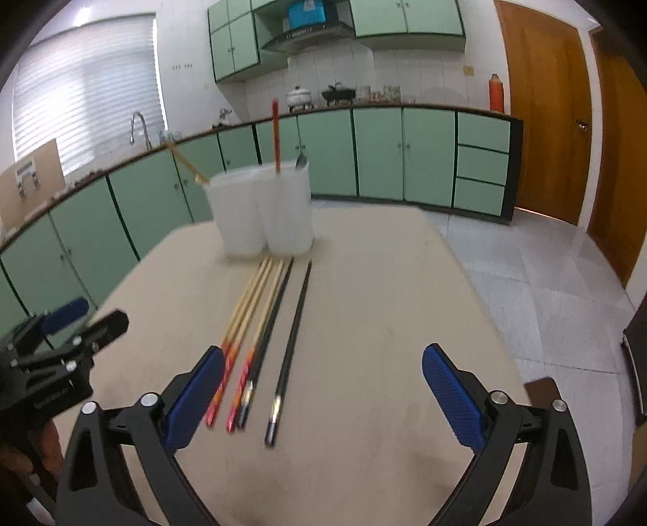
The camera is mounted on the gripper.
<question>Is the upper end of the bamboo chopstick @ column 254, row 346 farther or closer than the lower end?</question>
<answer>Farther.</answer>
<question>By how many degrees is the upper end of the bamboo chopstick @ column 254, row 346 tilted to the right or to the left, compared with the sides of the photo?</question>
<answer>19 degrees right.</answer>
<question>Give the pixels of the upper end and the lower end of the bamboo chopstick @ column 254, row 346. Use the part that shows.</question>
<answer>column 285, row 261 and column 227, row 432</answer>
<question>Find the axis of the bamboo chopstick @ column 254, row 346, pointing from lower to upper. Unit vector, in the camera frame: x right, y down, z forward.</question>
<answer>[0.08, -0.53, 0.84]</answer>
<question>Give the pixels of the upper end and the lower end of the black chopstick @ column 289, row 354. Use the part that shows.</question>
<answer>column 311, row 260 and column 268, row 447</answer>
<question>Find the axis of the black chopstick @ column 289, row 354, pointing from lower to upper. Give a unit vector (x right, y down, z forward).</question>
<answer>[0.09, -0.54, 0.83]</answer>
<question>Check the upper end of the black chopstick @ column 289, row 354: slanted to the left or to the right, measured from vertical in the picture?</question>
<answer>Right.</answer>
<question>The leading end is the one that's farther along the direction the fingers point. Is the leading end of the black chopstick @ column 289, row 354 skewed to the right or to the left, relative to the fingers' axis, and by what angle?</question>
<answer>6 degrees right.</answer>
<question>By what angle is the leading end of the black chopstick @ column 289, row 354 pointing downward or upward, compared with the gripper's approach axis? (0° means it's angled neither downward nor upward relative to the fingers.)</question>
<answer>21 degrees up.</answer>
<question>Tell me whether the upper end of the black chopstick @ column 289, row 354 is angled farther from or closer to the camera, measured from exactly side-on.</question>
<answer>Farther.</answer>
